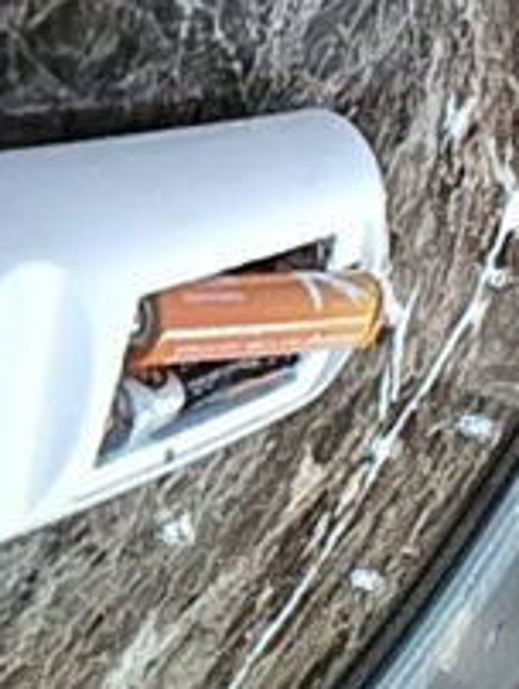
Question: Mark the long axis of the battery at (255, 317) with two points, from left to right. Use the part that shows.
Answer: (127, 330) and (383, 301)

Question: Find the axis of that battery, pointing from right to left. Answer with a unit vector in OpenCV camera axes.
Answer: x=-0.64, y=0.06, z=-0.77

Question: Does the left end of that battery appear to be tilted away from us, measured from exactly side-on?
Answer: no

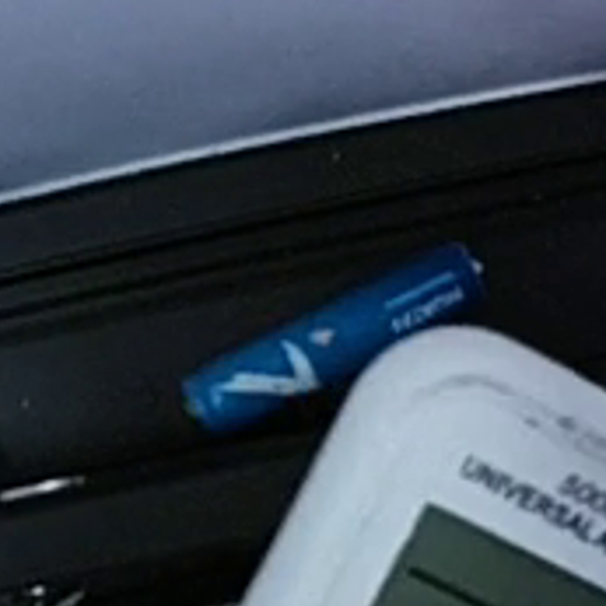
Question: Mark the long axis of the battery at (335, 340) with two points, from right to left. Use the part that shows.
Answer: (479, 264) and (191, 416)

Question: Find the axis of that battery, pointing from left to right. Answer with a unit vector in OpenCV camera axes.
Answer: x=0.88, y=-0.46, z=0.15

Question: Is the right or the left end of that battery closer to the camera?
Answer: left

